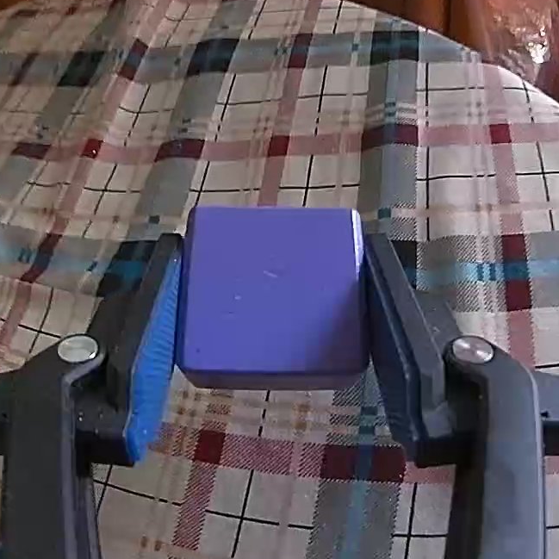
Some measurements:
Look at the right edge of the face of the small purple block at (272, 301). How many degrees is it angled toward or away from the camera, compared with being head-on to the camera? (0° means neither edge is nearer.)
2° toward
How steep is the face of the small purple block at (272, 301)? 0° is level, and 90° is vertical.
14°
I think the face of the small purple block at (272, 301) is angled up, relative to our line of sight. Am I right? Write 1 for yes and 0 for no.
1
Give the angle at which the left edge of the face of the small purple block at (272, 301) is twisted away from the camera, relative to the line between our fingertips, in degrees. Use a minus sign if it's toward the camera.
2
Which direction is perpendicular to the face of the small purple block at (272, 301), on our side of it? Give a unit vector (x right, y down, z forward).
[-0.02, -0.35, -0.94]
